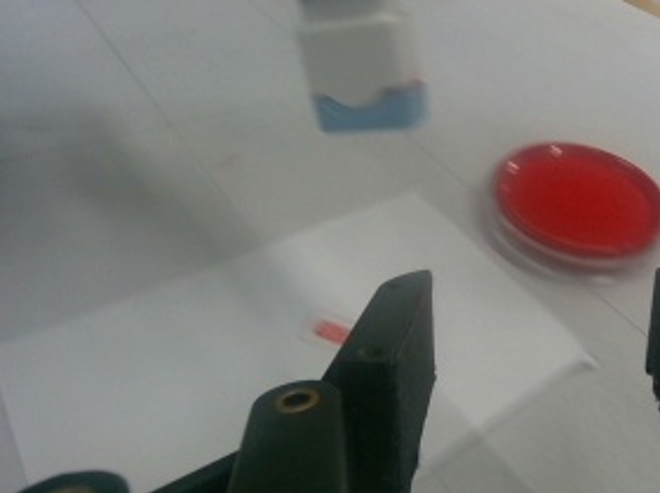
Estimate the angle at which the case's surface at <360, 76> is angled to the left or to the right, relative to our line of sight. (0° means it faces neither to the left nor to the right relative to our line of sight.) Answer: 12 degrees to the left
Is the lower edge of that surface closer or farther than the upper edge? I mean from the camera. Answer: Farther
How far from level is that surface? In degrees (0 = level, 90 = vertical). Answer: 77 degrees
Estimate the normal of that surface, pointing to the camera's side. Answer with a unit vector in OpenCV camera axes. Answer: (-0.25, 0.50, -0.83)
